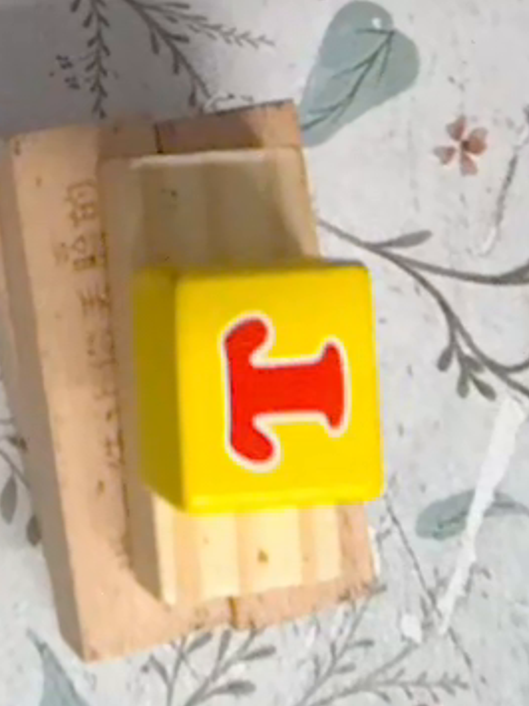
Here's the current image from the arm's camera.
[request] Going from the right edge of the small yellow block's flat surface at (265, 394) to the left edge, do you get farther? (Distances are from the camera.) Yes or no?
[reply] No.
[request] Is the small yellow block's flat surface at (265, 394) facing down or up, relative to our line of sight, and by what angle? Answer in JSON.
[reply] {"direction": "down", "degrees": 7}
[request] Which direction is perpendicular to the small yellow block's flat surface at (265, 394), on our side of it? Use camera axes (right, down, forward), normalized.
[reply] x=0.40, y=0.09, z=-0.91
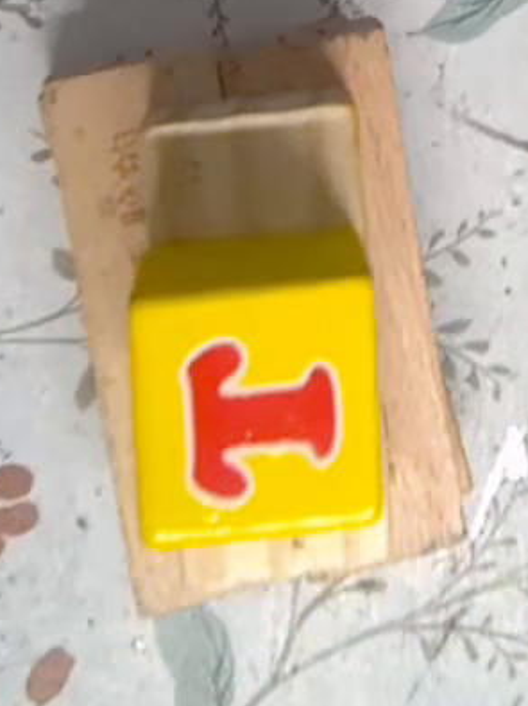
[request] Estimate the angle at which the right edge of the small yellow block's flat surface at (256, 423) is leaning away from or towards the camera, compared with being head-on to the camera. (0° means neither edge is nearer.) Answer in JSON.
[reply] {"direction": "away", "degrees": 1}
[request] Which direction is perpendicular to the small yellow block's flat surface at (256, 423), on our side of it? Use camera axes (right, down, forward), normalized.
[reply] x=0.02, y=0.35, z=-0.94
